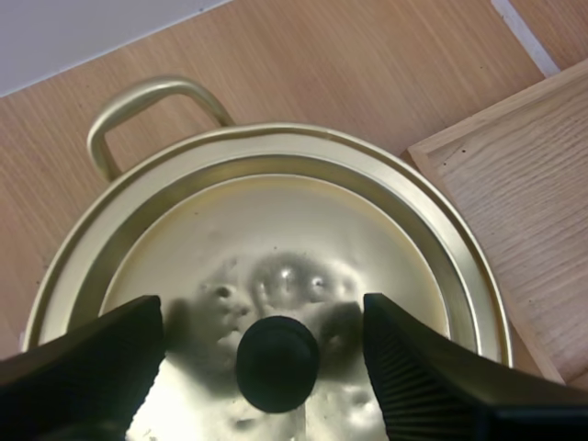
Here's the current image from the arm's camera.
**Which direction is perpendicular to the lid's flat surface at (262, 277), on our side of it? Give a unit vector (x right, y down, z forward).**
[0.04, -0.24, -0.97]

